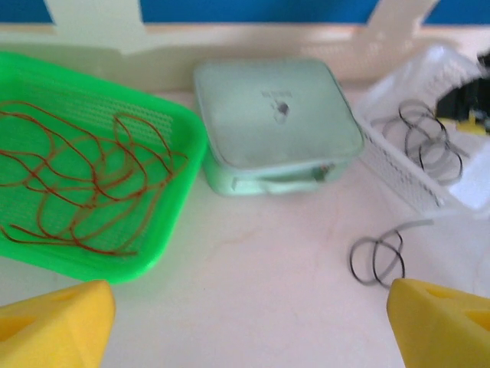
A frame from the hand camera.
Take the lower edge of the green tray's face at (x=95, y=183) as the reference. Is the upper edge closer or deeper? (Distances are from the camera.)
deeper
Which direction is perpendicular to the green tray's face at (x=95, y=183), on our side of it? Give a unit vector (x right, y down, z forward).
(0.17, -0.46, -0.87)
